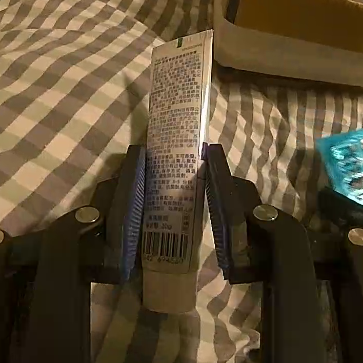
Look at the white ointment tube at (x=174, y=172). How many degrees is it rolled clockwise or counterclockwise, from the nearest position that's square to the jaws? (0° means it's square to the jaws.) CW by 5 degrees
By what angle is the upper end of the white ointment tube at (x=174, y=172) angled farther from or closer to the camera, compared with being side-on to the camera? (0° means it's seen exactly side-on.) farther by 7 degrees
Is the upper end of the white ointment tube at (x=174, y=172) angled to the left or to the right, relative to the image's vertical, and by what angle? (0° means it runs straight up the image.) right by 4 degrees
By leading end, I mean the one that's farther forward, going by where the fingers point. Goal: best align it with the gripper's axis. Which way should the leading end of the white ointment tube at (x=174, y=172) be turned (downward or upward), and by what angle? turn it down by 52 degrees
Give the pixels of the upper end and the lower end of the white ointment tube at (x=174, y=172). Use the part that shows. (x=183, y=28) and (x=164, y=313)
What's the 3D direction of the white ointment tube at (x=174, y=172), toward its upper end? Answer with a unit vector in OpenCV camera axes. [0.06, -1.00, 0.06]
